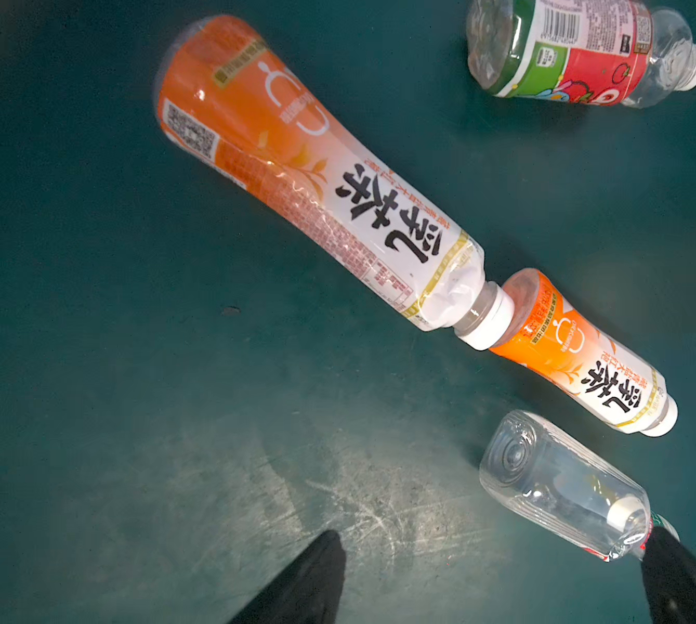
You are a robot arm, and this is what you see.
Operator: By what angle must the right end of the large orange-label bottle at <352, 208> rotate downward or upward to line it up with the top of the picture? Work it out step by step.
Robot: Ends: right <470, 305>; left <165, 55>
Result: turn it 39 degrees up
